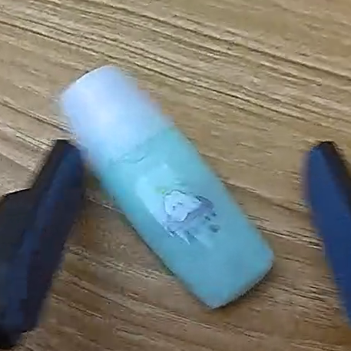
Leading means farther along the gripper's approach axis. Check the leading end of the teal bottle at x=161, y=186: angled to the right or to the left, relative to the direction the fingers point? to the left
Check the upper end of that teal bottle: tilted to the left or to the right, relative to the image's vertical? to the left
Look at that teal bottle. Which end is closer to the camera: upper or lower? the lower end
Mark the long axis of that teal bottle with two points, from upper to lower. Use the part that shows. x=79, y=76 and x=249, y=291
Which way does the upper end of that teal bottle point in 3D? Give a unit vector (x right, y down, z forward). [-0.60, -0.76, 0.25]
